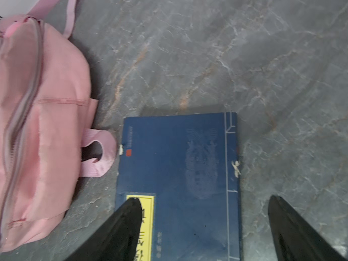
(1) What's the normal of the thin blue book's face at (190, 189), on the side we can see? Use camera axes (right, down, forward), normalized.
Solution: (-0.45, -0.09, -0.89)
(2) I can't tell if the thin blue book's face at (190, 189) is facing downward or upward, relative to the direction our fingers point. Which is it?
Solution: Up.
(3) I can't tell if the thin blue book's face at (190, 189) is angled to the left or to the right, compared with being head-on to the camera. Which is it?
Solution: Left.
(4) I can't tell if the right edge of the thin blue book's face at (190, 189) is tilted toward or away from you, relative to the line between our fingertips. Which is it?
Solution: Toward.
